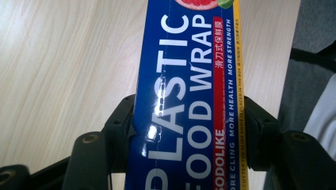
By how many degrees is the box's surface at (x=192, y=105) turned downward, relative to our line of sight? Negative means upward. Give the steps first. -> Normal (right, down, forward): (0.00, -0.28, -0.96)
Result: -13
